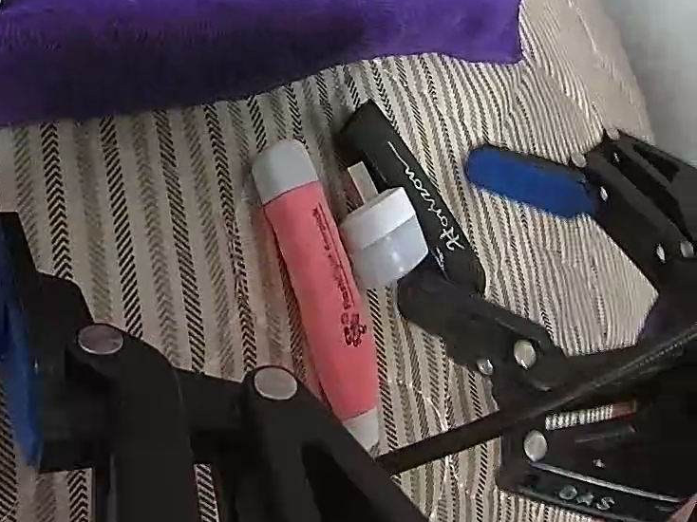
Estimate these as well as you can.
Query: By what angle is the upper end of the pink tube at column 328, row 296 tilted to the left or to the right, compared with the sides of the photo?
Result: left by 17°
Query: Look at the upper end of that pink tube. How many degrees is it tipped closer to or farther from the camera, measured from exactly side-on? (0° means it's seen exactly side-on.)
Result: closer by 7°
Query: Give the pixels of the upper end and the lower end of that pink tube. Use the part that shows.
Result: column 272, row 145 and column 367, row 450
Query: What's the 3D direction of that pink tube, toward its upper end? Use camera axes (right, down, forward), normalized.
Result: (-0.38, -0.92, -0.07)
